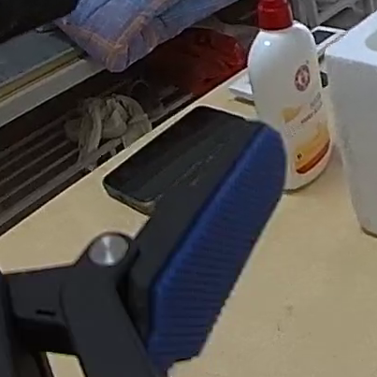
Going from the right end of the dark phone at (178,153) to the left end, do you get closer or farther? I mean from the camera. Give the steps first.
Ends: left (115,203); right (244,103)
Axis, right to left (right, down, forward): [-0.69, 0.57, -0.45]
Result: closer

